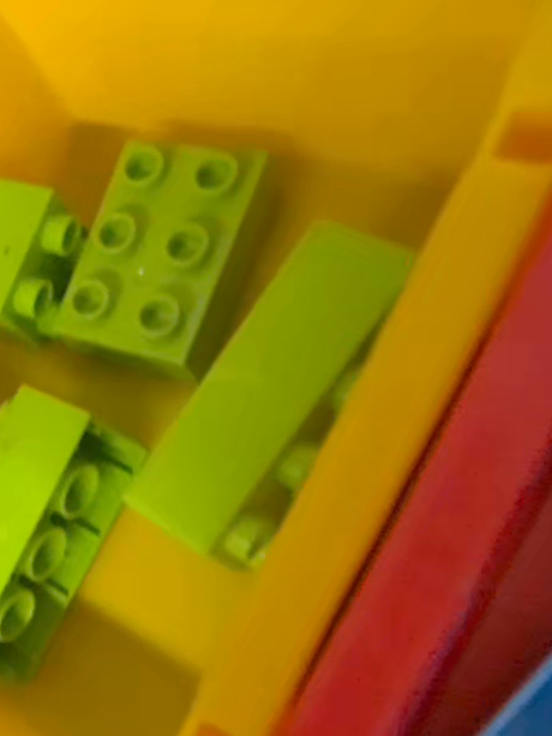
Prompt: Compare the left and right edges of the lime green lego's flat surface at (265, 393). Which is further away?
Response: the left edge

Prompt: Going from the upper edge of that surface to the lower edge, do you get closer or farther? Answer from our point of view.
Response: closer

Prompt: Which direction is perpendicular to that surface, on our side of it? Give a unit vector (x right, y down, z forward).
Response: (-0.17, -0.28, -0.95)

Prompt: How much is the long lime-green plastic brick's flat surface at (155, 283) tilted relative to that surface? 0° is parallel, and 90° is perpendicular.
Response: 2 deg

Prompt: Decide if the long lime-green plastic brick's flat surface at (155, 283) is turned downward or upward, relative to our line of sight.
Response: up

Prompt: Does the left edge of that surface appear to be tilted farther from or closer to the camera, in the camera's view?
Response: farther

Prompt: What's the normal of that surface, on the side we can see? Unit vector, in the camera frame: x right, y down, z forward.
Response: (-0.13, -0.26, -0.96)

